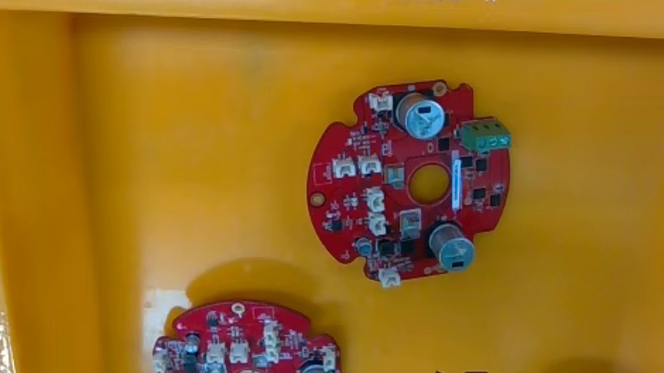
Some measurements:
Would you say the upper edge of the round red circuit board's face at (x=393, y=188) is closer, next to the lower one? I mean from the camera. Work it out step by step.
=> Normal (right, down, forward): (0.18, 0.36, -0.92)
Result: Yes
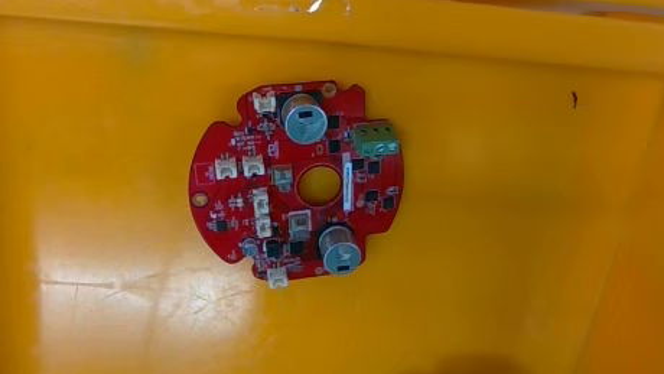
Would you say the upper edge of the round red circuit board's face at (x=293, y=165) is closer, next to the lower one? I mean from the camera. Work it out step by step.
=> Normal (right, down, forward): (0.20, 0.43, -0.88)
Result: Yes
